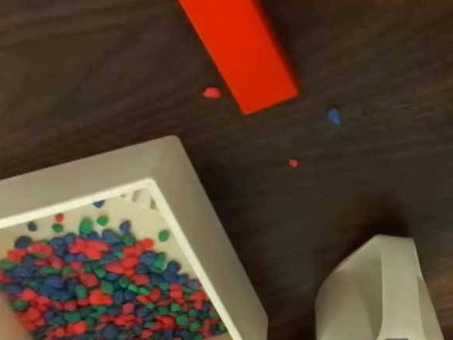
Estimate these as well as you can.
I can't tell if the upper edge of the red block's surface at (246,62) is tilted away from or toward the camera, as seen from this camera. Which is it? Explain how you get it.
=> Normal (right, down, forward): [0.03, 0.48, -0.88]
Result: Toward the camera
